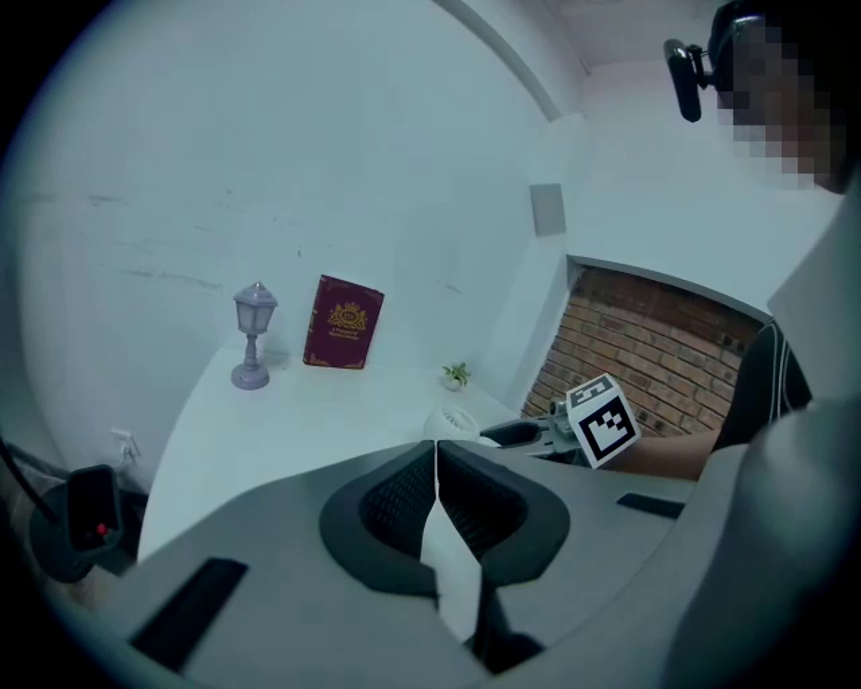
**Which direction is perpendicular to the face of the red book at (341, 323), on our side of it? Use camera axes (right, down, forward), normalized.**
(0.54, 0.35, -0.76)

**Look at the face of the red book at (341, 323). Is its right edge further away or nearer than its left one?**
Further away

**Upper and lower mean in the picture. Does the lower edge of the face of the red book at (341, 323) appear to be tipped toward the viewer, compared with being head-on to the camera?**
No

